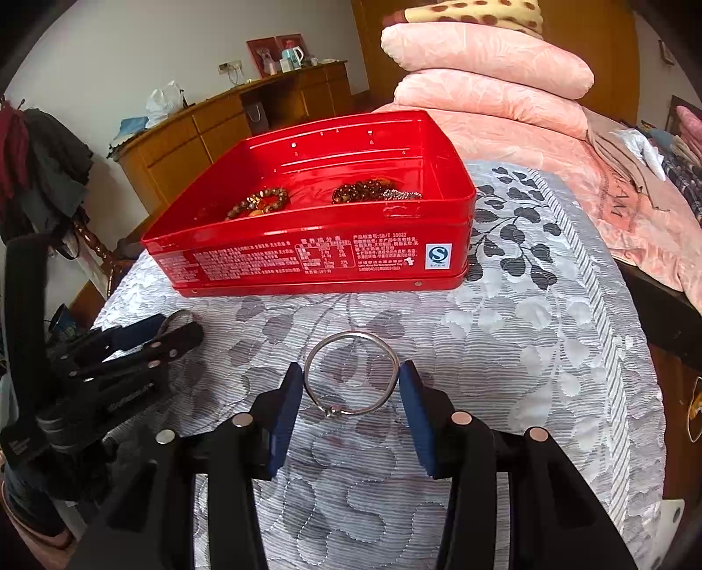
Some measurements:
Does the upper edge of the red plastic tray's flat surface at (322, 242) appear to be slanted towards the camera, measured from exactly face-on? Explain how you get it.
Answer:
Normal (right, down, forward): (-0.11, 0.74, -0.66)
Result: Yes
